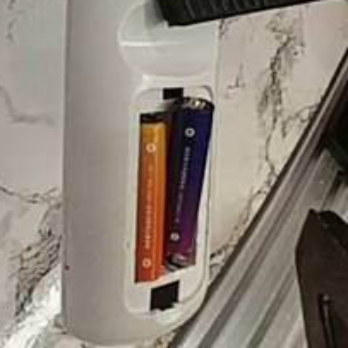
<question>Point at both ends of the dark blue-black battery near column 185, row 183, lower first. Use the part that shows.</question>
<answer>column 177, row 268 and column 193, row 98</answer>
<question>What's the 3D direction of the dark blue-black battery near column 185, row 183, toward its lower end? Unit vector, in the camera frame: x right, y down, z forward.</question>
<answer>x=-0.08, y=0.96, z=0.28</answer>
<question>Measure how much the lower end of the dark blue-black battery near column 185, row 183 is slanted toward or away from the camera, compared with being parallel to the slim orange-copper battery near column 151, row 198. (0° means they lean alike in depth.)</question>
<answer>0 deg.</answer>
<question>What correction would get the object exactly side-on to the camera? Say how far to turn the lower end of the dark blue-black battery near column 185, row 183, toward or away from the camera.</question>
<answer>Turn it toward the camera by 17 deg.</answer>
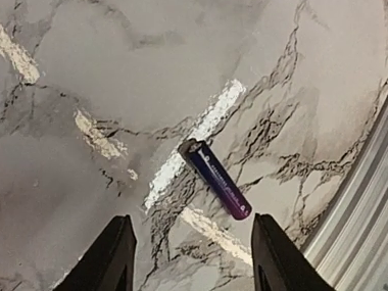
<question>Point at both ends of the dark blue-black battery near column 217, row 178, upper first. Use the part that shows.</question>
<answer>column 188, row 139 and column 246, row 217</answer>
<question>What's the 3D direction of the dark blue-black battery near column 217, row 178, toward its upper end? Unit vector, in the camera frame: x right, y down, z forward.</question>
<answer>x=-0.57, y=-0.78, z=-0.26</answer>
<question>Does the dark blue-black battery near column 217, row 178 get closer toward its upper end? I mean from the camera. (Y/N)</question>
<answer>Y</answer>
